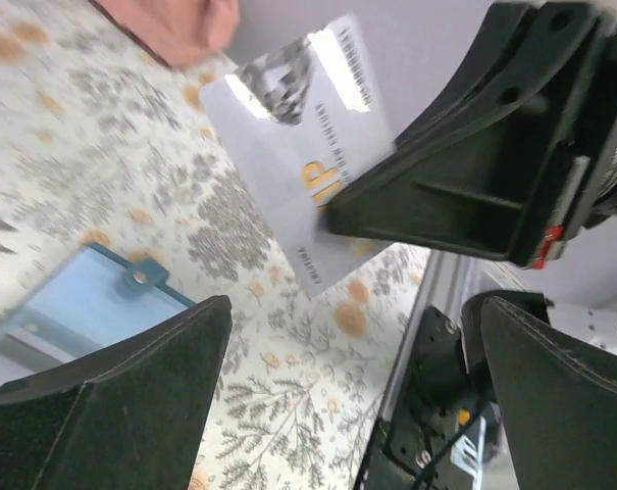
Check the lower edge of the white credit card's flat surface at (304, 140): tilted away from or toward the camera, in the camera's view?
Away
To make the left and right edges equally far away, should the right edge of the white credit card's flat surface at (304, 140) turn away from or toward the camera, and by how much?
Turn it toward the camera by 24 deg
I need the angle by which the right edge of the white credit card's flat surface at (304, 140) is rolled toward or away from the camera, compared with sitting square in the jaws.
Away by 30 deg
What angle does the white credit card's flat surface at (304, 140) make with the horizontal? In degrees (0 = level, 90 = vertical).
57 deg
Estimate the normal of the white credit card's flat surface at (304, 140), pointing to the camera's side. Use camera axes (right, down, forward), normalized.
[0.40, 0.41, -0.82]
